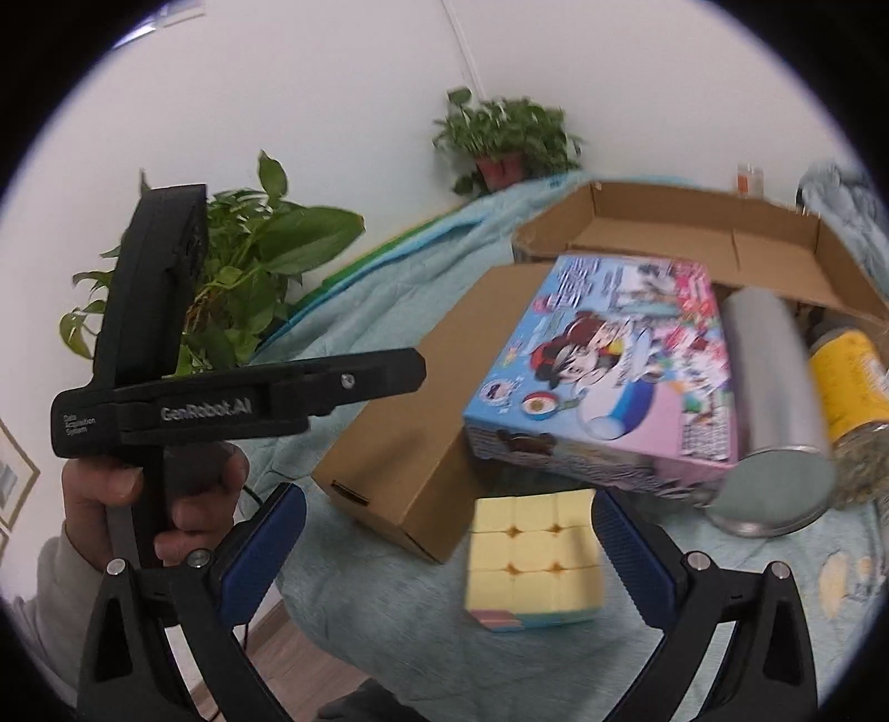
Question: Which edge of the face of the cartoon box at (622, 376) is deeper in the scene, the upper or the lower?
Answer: the upper edge

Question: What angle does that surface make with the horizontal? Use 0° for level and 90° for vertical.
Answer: 4°

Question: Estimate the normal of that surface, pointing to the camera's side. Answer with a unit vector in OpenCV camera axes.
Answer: [-0.31, -0.72, -0.62]

